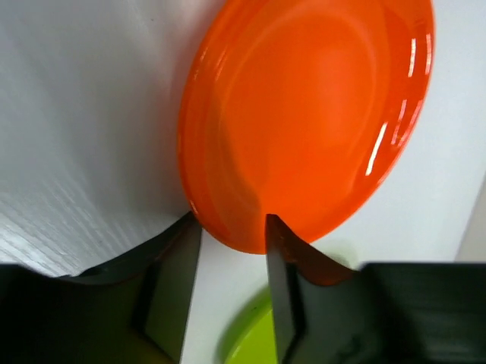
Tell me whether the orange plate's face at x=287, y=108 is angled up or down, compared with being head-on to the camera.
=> Down
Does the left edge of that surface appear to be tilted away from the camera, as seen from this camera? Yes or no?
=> No
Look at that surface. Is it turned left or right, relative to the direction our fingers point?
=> Right
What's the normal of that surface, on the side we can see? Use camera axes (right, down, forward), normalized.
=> [0.52, 0.43, -0.74]
